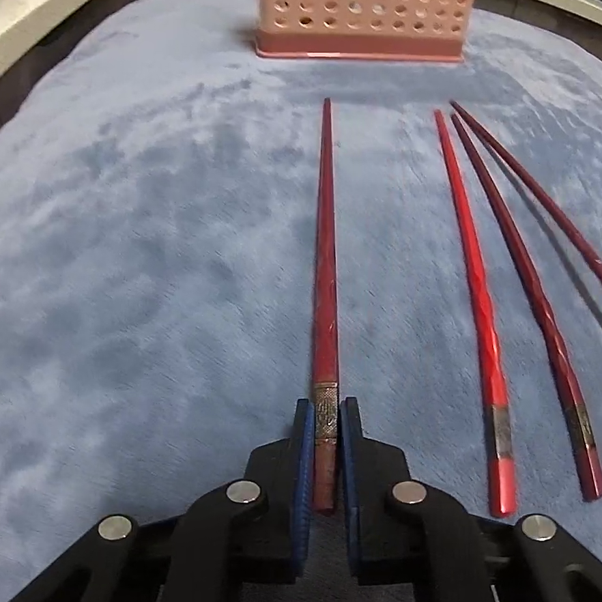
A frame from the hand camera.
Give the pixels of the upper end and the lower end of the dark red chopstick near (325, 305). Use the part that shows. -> (325, 98) and (325, 512)
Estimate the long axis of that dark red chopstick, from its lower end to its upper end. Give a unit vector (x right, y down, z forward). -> (0.03, -0.80, 0.59)
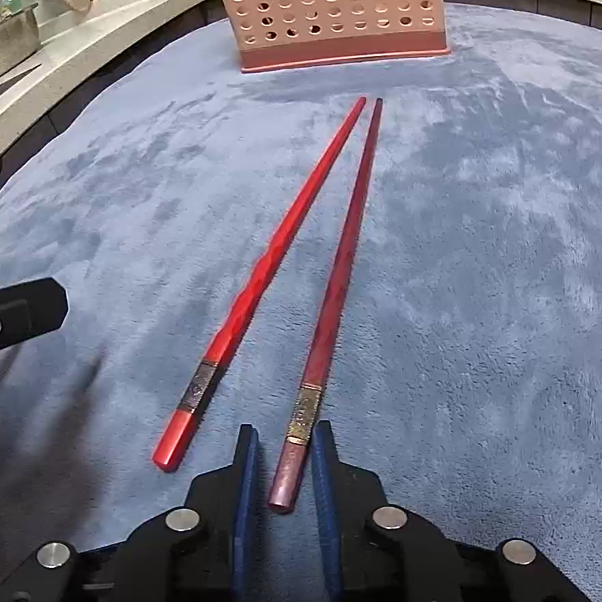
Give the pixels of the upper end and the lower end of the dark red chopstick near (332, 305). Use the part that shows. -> (380, 98) and (277, 511)
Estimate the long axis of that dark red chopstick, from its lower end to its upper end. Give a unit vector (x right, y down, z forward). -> (0.24, -0.77, 0.59)
